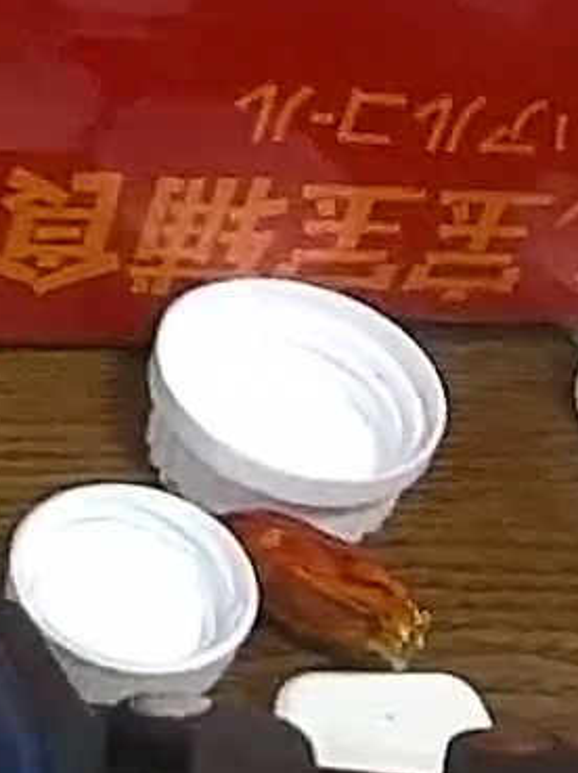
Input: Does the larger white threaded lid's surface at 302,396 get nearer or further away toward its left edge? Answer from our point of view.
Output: Nearer.
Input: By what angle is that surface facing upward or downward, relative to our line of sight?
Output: Upward by 46 deg.
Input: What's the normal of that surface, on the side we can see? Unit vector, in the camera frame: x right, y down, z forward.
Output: [0.30, -0.69, -0.65]
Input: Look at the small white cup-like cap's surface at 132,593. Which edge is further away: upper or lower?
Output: The upper edge.
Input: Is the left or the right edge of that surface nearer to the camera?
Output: The left edge.
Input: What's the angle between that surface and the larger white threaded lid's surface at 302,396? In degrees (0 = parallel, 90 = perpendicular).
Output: 2 deg.
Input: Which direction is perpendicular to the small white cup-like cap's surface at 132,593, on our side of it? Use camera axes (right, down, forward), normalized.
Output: [0.31, -0.72, -0.62]
